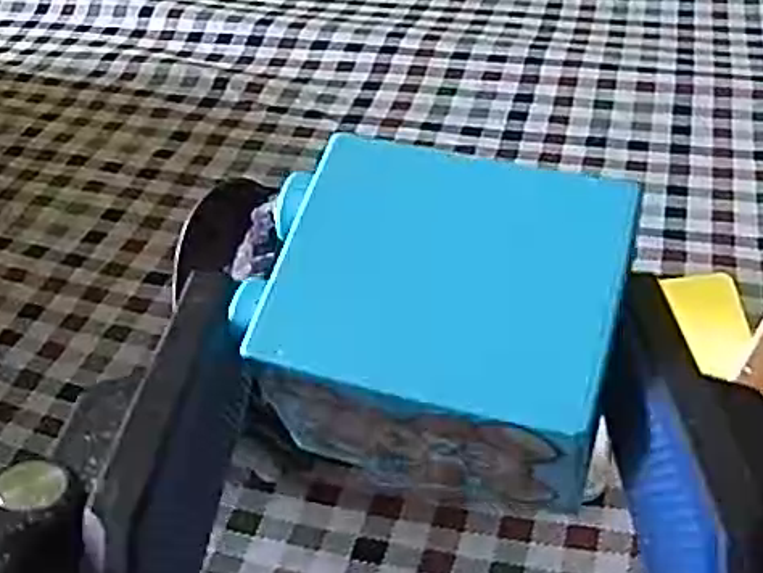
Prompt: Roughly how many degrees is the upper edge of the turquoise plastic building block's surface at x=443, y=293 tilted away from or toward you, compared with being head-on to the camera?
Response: 26 degrees away from me

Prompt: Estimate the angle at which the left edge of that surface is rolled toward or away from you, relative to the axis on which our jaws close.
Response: 6 degrees away from me

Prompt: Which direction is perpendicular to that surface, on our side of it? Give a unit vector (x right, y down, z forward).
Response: x=-0.13, y=-0.45, z=-0.88

